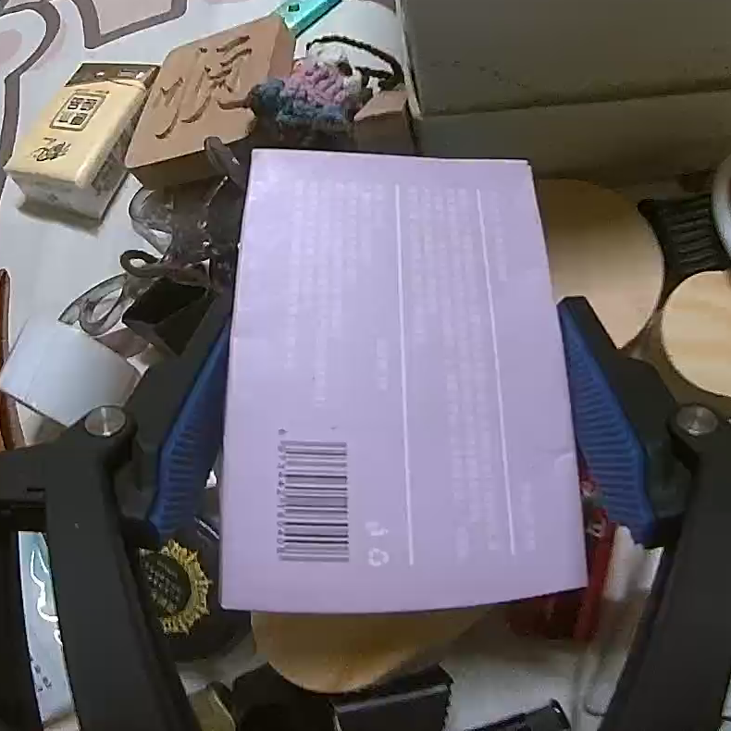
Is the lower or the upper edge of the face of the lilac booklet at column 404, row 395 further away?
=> the upper edge
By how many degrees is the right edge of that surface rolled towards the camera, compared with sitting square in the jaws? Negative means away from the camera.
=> -5
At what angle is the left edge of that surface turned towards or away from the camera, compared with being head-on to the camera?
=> towards the camera by 8 degrees
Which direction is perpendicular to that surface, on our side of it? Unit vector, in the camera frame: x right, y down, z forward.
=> x=0.07, y=-0.31, z=-0.95
